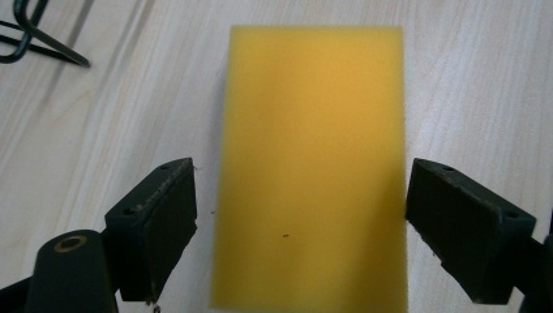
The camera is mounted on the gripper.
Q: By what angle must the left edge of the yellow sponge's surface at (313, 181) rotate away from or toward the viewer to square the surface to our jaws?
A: Turn it 3° toward the viewer.
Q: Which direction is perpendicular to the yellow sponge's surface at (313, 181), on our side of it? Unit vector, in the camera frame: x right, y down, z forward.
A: x=-0.05, y=-0.14, z=-0.99
